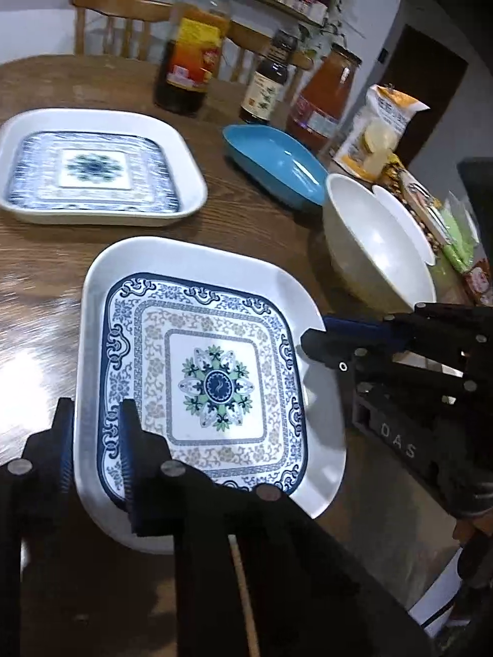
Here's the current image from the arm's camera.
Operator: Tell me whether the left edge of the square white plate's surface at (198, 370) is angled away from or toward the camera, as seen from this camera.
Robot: toward
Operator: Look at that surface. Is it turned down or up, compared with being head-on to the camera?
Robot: up
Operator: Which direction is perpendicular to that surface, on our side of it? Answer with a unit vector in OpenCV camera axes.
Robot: [0.55, -0.40, -0.73]
